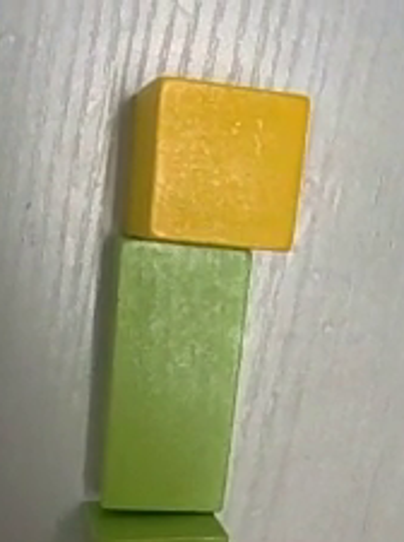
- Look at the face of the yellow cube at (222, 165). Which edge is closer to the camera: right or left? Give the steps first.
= Normal (right, down, forward): (0.20, 0.06, -0.98)
Result: Left.
